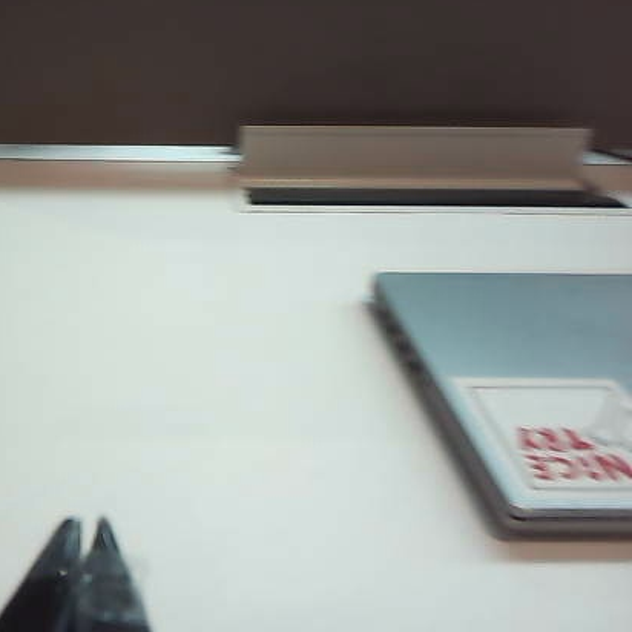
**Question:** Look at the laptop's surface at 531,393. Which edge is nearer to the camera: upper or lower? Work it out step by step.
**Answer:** Normal (right, down, forward): x=0.12, y=-0.86, z=-0.49
Result: The lower edge

